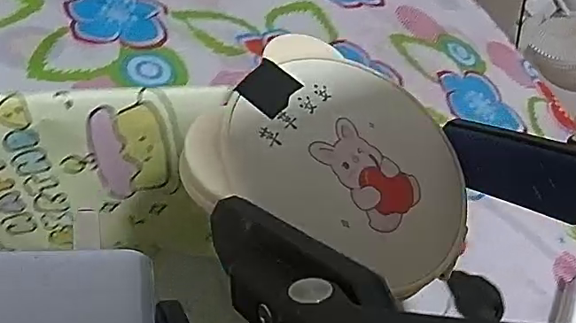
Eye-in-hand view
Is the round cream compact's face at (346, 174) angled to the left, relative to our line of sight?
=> No
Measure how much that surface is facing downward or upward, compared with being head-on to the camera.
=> Upward by 33°
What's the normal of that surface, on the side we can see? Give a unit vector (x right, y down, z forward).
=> (0.28, -0.52, -0.81)
